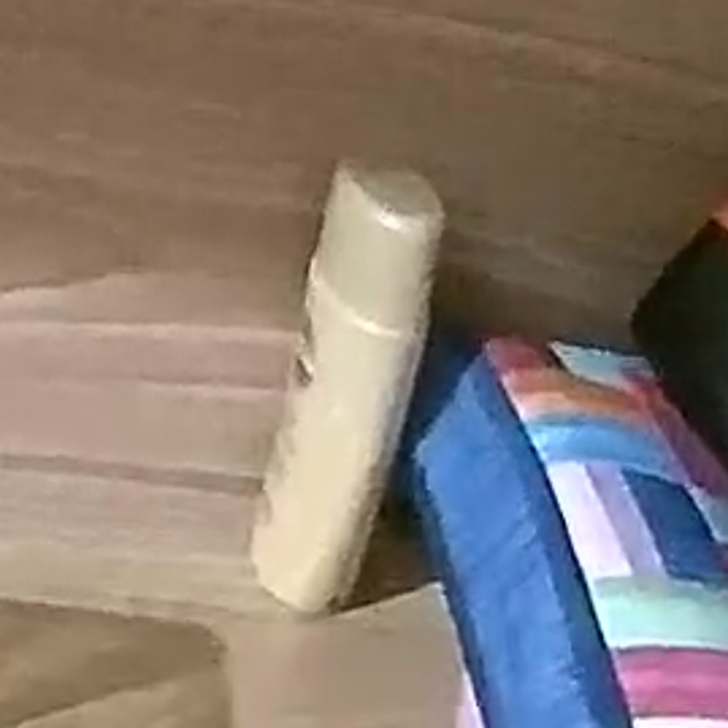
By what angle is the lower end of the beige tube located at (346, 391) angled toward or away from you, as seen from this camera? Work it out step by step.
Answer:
Ends: lower (292, 614); upper (388, 165)
Axis, upper to lower (right, down, forward): [-0.21, 0.88, 0.43]
Result: away by 27°
